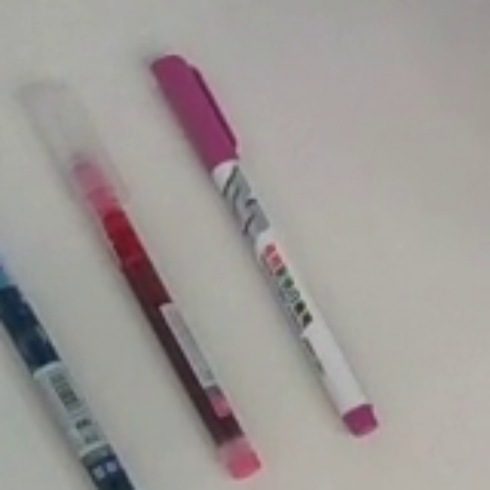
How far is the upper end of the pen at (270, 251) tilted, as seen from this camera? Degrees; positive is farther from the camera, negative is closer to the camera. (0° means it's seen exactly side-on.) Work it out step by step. Ends: upper (166, 55); lower (366, 434)
Axis, lower to upper (right, down, forward): (-0.42, -0.84, 0.35)
Result: 21
